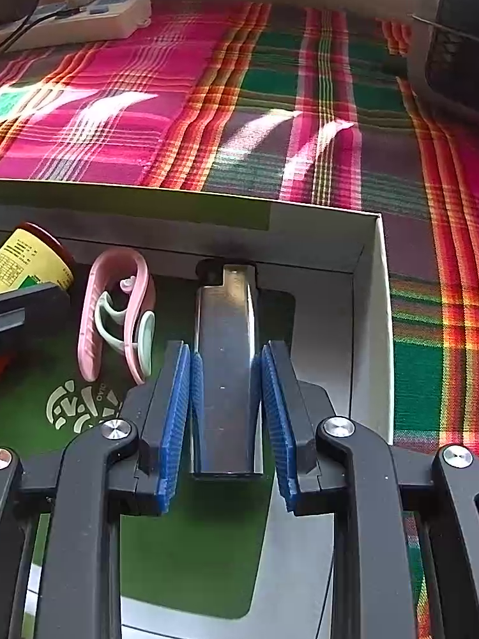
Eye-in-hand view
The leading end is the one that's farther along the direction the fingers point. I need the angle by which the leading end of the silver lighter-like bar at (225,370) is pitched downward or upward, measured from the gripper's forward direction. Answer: 40 degrees up
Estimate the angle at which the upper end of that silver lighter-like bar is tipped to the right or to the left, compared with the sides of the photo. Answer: 0 degrees
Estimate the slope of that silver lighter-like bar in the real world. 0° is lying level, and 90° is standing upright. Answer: 1 degree
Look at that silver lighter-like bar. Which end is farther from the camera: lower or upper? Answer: Upper
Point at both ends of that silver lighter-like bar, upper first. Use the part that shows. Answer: (226,259) and (224,479)
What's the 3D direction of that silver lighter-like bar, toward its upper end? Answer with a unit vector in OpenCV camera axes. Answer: x=-0.01, y=-0.90, z=0.44
